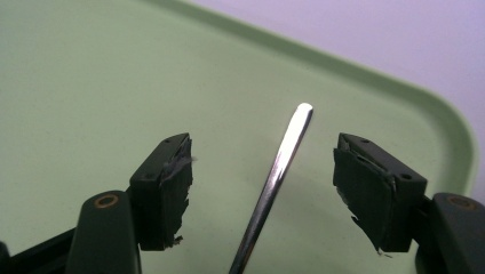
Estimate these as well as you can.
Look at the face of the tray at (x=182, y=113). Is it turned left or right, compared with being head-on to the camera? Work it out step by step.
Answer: Normal (right, down, forward): [-0.09, -0.34, -0.94]
Result: Left
